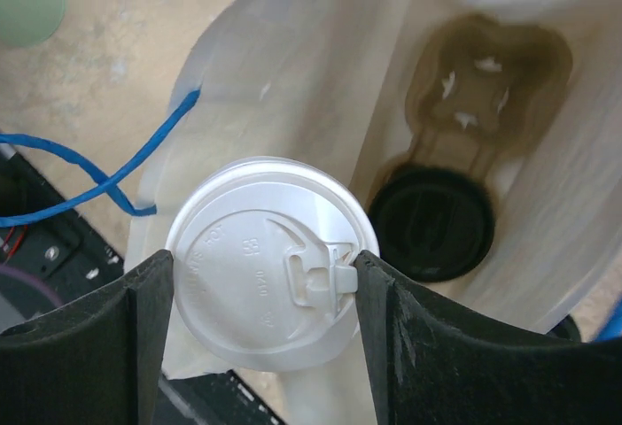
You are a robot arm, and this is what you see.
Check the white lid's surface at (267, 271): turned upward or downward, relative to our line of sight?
downward
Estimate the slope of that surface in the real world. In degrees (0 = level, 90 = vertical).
16 degrees
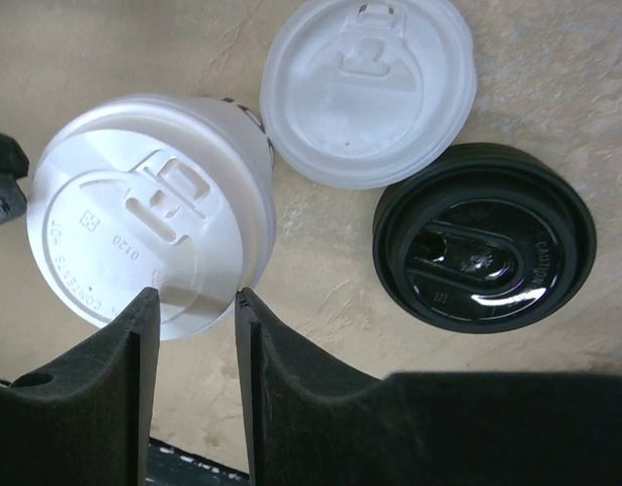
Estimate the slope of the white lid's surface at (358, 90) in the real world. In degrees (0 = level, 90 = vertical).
0 degrees
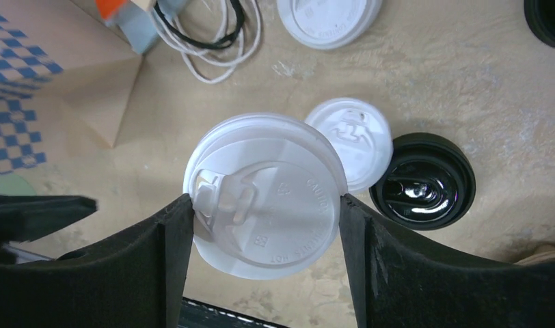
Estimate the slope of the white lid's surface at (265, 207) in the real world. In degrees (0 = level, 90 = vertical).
23 degrees
